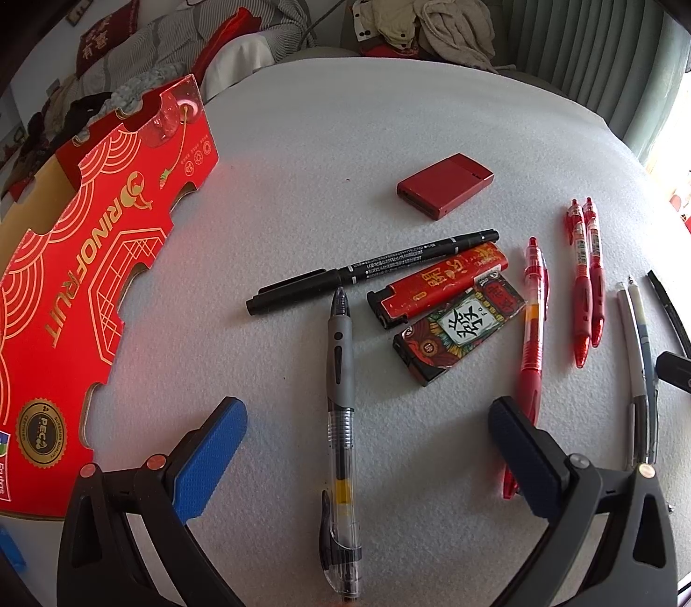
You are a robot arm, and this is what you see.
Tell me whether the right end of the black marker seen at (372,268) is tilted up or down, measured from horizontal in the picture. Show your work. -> Ends: right (499,235); left (246,307)
Result: up
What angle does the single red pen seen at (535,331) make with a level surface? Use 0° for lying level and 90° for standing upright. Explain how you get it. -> Ends: lower (523,424); upper (535,236)
Axis, upper to lower (right, down, forward): x=-0.29, y=0.89, z=-0.35
Up: x=-0.13, y=-0.39, z=-0.91
Result: 0°
